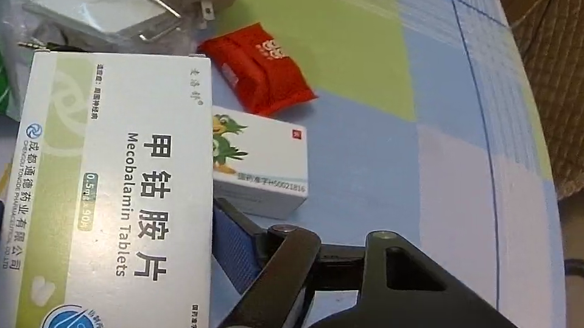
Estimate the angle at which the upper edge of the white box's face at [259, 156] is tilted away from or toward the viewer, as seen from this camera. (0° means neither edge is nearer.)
28° away from the viewer

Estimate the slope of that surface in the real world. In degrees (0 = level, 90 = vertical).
1°

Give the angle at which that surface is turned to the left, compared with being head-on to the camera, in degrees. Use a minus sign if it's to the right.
-23

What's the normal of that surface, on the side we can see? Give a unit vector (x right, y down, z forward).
[0.41, -0.43, -0.80]

